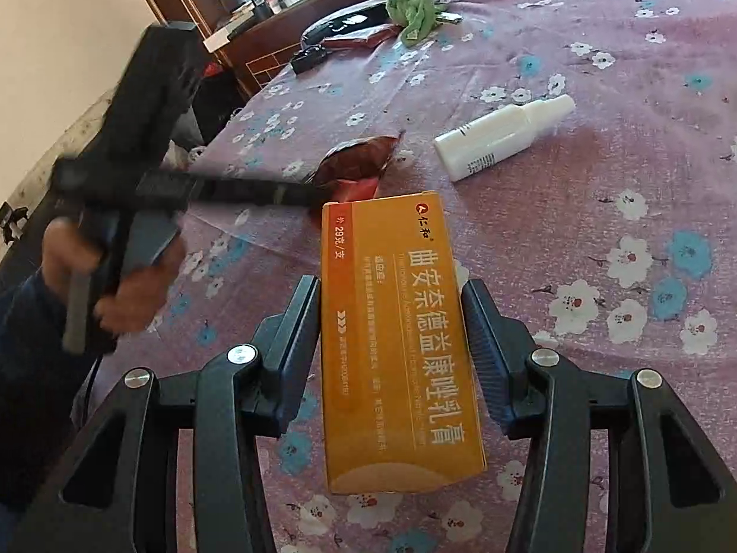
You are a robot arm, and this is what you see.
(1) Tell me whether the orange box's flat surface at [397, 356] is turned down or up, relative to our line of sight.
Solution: Up
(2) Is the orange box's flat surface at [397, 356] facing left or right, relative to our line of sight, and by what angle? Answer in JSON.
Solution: {"direction": "left", "degrees": 2}
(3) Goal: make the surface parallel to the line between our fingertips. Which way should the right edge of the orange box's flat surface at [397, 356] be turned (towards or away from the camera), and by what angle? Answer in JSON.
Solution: {"turn": "away", "degrees": 3}
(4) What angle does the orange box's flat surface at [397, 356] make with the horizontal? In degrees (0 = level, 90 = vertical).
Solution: 22 degrees
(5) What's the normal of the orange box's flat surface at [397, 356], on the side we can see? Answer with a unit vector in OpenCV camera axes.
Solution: [-0.11, -0.46, -0.88]
